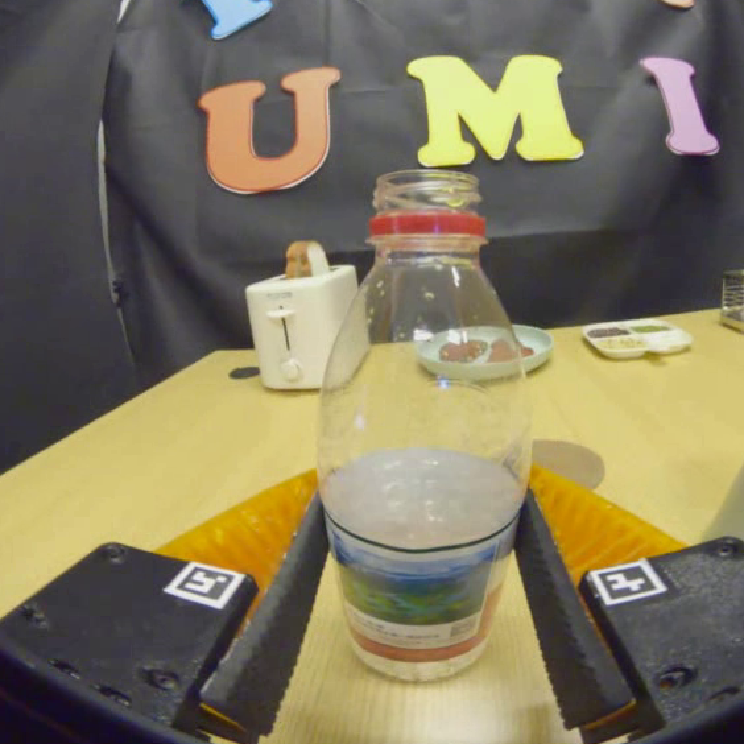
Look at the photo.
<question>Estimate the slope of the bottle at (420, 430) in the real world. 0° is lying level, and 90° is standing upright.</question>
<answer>72 degrees</answer>
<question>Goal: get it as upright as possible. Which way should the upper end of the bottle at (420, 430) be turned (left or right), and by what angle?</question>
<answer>turn it 10 degrees left</answer>
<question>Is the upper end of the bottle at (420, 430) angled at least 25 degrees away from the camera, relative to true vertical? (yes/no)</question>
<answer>no</answer>
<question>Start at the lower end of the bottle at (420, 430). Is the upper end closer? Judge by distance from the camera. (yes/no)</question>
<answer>yes</answer>
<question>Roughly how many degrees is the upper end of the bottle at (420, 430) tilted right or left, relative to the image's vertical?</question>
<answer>4 degrees right</answer>
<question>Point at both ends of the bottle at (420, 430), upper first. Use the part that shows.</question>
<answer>(436, 171) and (401, 679)</answer>
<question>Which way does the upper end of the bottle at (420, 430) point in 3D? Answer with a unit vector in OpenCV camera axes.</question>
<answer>[0.05, -0.99, -0.10]</answer>
